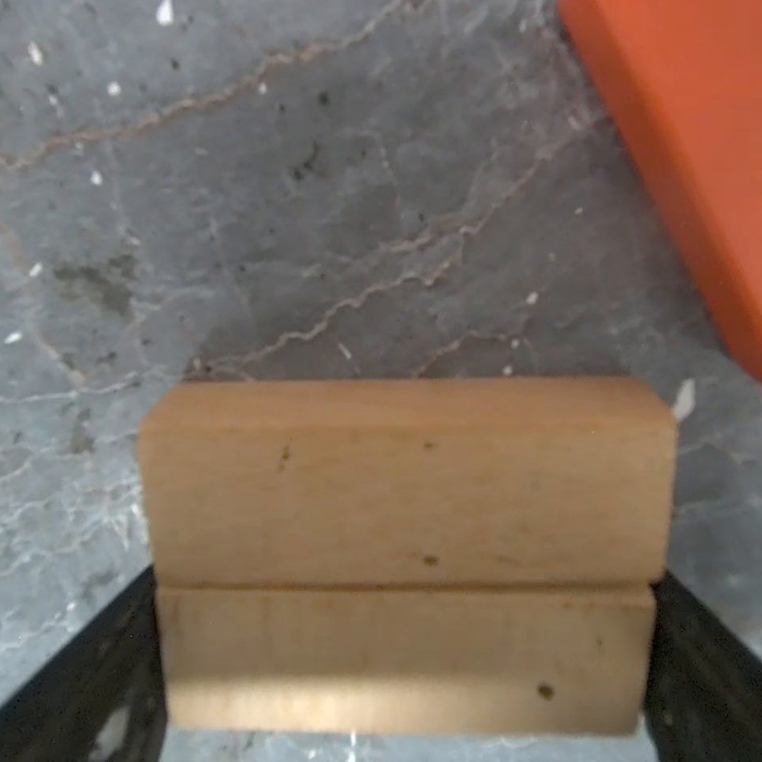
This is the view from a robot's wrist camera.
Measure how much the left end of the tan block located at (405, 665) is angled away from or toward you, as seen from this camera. 2 degrees away
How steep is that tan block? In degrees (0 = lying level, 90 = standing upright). 0 degrees
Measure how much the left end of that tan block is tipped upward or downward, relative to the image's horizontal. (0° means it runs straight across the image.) 0 degrees
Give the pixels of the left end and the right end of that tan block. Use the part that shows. (141, 667) and (667, 662)
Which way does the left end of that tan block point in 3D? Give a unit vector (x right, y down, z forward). x=-1.00, y=0.01, z=0.08
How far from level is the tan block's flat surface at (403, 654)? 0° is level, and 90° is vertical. 2 degrees
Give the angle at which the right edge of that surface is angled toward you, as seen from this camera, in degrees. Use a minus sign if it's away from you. 2
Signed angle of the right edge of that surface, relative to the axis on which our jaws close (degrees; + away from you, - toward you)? -2
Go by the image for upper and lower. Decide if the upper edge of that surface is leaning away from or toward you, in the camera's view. toward
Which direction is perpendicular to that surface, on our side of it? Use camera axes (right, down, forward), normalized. x=-0.07, y=0.37, z=-0.93
